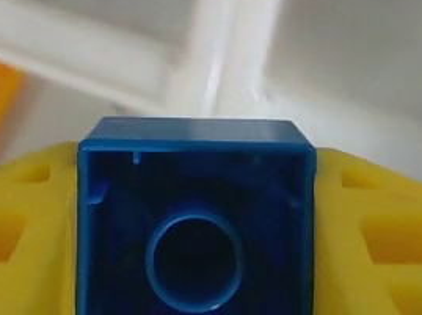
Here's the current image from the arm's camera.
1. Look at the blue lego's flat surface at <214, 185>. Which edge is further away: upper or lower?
The lower edge.
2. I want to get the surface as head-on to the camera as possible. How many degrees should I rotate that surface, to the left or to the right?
Turn it 1° to the right.
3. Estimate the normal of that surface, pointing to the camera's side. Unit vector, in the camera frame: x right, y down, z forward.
(-0.02, 0.25, -0.97)
